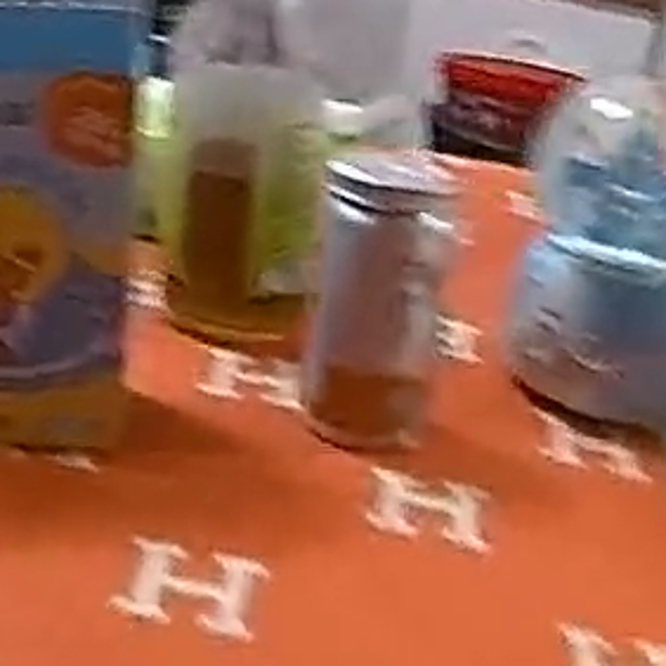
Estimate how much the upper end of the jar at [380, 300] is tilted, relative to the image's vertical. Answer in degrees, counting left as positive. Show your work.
Ends: upper [399, 151]; lower [359, 449]
Result: -8
